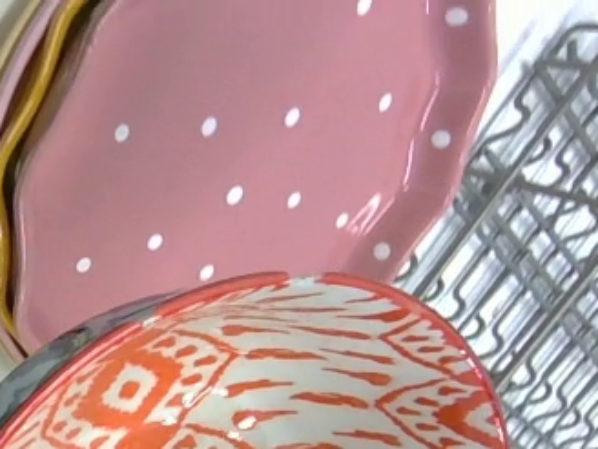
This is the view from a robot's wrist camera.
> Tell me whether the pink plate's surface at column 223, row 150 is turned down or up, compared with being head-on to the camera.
down
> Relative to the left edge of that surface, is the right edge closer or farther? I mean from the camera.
farther
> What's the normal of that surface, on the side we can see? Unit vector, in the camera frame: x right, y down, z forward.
x=0.67, y=0.42, z=-0.61
